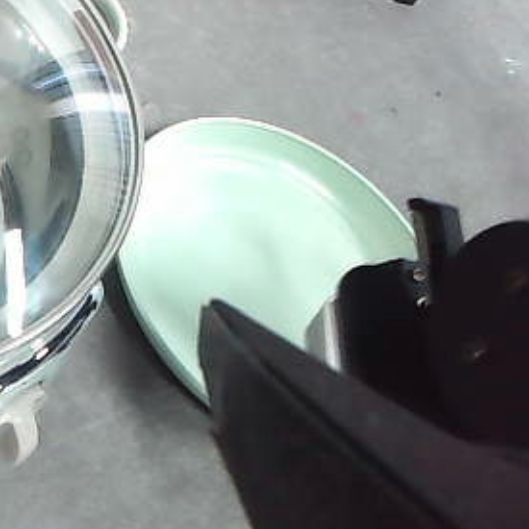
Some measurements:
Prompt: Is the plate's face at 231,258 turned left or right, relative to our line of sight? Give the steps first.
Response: Normal (right, down, forward): [0.53, -0.49, -0.69]
Result: right

